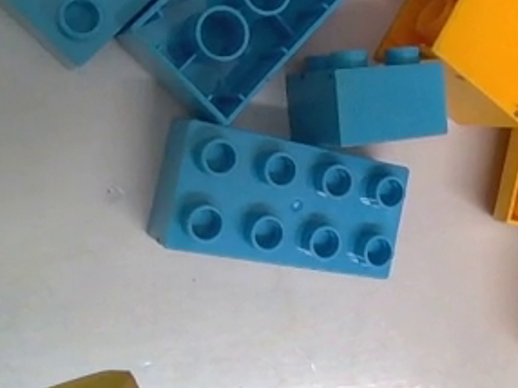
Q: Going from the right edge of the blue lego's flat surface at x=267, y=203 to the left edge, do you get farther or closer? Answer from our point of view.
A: Closer
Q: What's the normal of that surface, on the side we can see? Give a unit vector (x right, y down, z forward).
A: (0.36, 0.13, -0.93)
